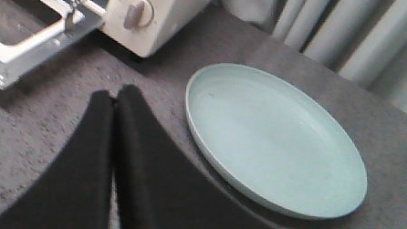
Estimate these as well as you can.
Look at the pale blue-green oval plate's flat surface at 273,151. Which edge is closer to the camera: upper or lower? Lower.
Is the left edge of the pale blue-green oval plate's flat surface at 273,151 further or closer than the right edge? Closer.
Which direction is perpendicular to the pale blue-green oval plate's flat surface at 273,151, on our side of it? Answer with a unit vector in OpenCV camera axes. x=0.40, y=-0.68, z=-0.62
